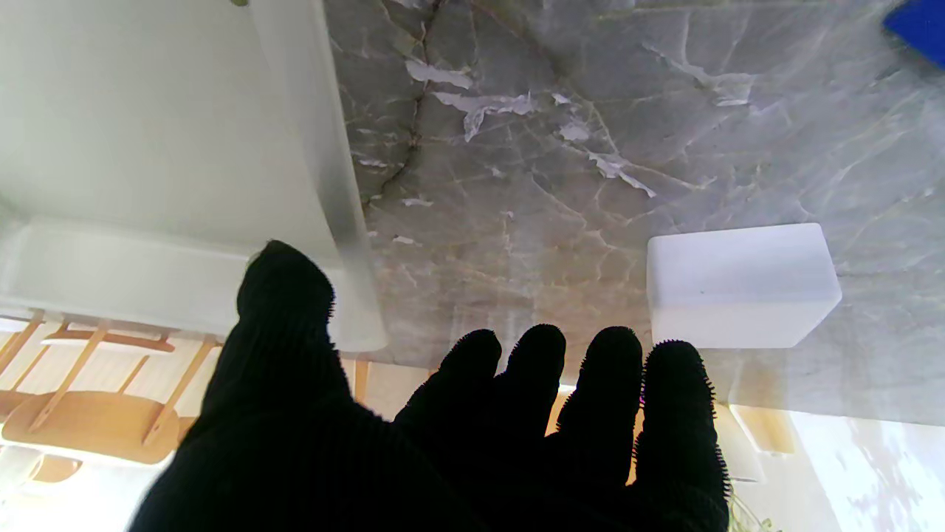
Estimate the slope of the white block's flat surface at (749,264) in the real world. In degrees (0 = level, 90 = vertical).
86 degrees
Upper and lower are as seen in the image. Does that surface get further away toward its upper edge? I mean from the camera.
yes
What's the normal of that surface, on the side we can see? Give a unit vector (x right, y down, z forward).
x=-0.32, y=-0.40, z=-0.86
